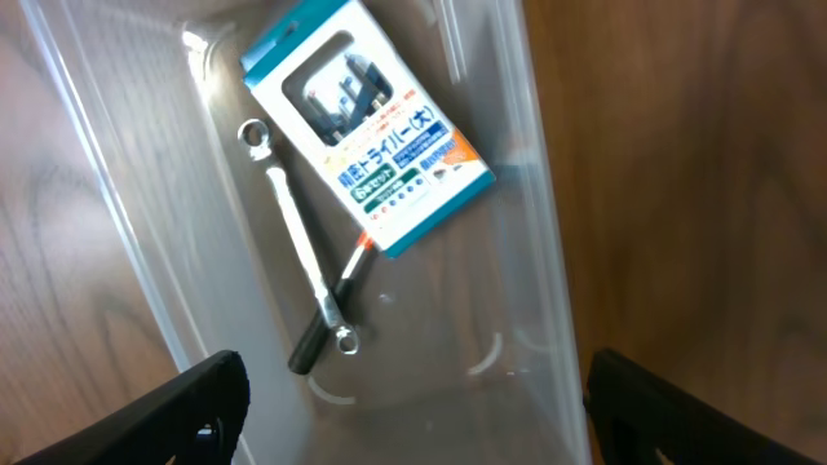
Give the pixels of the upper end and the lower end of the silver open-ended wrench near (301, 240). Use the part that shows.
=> (253, 118) and (347, 356)
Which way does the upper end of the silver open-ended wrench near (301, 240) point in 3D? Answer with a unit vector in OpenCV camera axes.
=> (-0.32, -0.93, -0.18)
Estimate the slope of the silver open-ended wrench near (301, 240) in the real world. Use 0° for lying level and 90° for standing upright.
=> 5 degrees
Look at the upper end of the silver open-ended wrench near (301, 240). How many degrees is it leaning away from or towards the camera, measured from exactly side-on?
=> Towards the camera by 7 degrees
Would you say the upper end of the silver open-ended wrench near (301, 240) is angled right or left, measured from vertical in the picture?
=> Left
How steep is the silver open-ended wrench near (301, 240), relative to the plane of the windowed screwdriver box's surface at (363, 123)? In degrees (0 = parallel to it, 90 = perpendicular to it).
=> 2 degrees
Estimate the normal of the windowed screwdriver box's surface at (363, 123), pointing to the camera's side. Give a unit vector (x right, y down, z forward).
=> (-0.06, 0.25, -0.97)
